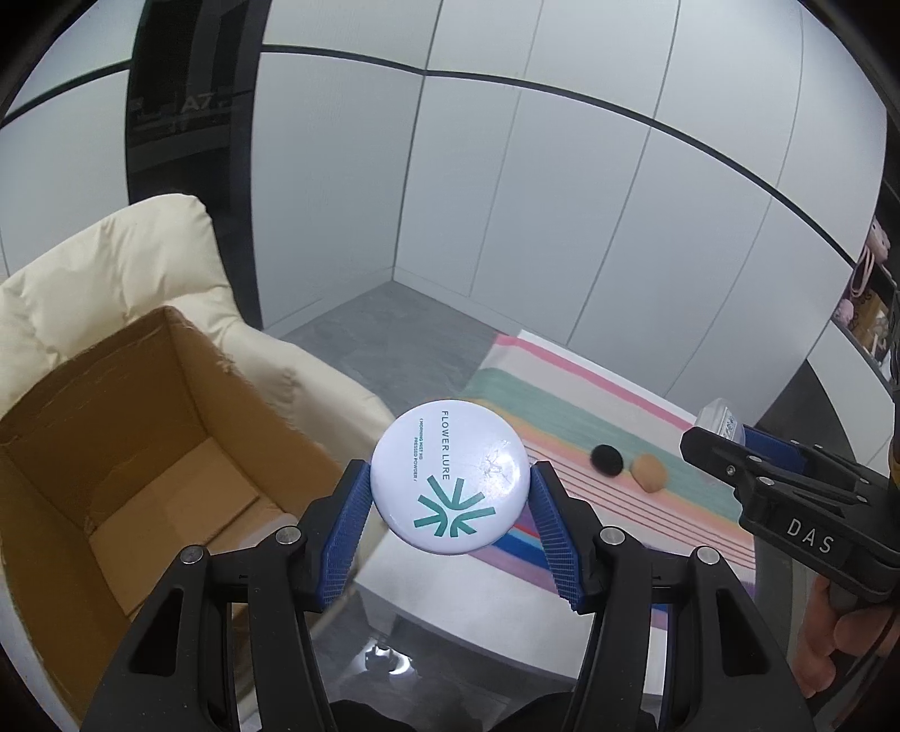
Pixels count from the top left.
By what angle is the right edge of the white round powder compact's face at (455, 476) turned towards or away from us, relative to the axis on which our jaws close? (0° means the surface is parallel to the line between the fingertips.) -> 2° towards
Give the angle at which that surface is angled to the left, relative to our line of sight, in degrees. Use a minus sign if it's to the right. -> 0
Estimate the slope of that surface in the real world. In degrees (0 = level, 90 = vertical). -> 22°
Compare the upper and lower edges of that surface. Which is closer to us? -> Lower
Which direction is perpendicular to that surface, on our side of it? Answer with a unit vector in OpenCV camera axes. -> (-0.01, -0.51, -0.86)
